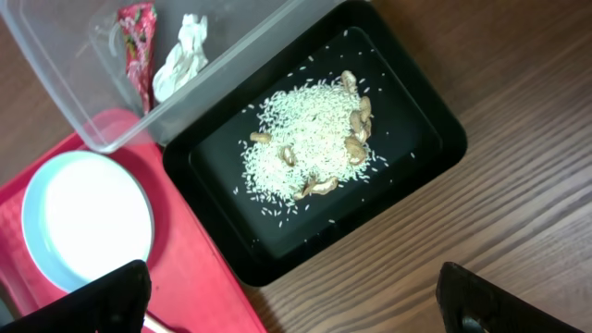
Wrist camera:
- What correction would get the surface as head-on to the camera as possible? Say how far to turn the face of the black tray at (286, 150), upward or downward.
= Turn it up by 2 degrees
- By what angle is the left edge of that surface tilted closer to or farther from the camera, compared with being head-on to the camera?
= Farther by 11 degrees
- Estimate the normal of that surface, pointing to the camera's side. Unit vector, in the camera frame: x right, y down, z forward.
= [-0.16, 0.08, -0.98]
